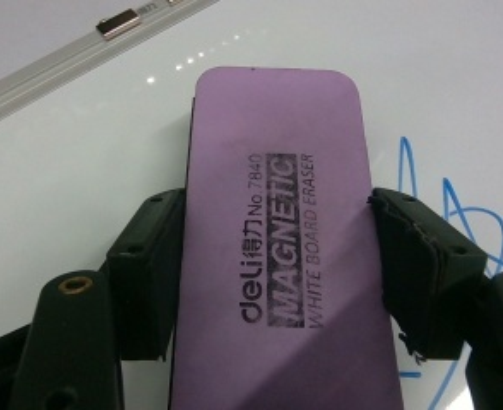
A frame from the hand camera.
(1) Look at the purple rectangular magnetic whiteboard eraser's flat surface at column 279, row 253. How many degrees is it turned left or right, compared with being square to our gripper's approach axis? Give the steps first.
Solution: Normal (right, down, forward): (0.06, -0.38, -0.92)
Fingers: (-0.02, -0.30, 0.95)
Result: Right by 3 degrees.
